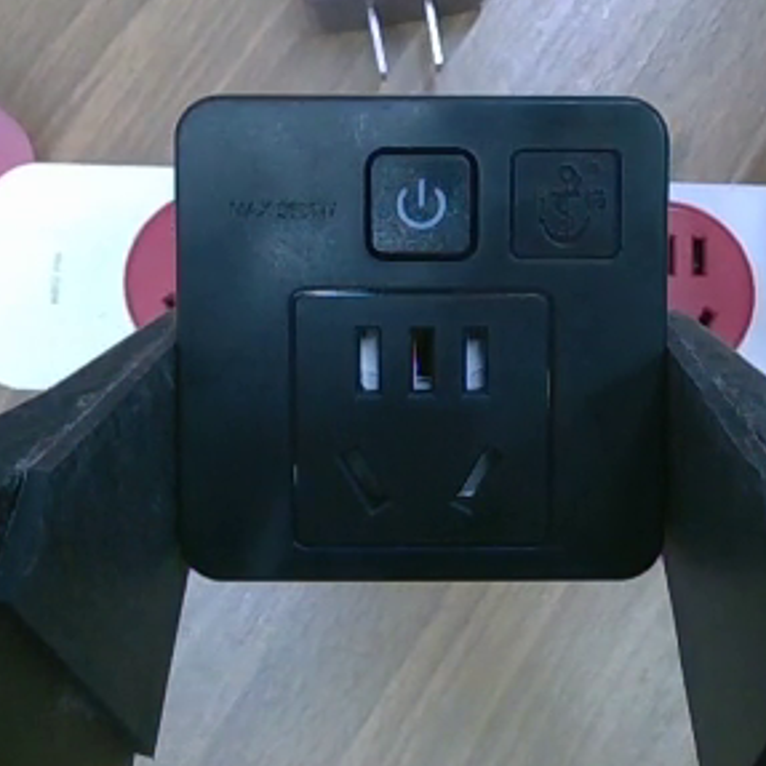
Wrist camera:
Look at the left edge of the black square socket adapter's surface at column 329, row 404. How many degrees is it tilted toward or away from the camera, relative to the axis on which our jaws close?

2 deg toward

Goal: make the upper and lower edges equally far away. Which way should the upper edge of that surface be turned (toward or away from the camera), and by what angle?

turn it 7 deg away from the camera

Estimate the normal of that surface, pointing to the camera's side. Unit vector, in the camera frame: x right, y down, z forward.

x=-0.06, y=0.11, z=-0.99

